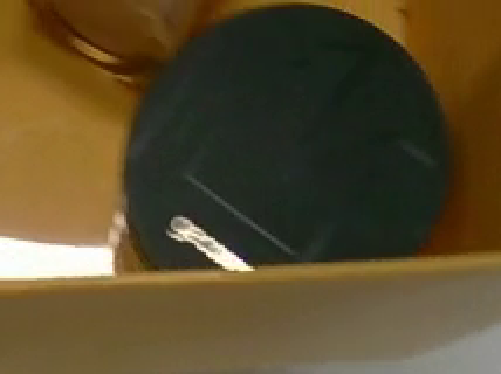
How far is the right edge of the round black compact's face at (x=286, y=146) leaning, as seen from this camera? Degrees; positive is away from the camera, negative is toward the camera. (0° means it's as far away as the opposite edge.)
10
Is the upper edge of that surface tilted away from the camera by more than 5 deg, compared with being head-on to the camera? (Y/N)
Y
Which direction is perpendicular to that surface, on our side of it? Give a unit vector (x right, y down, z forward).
(0.14, -0.35, -0.93)
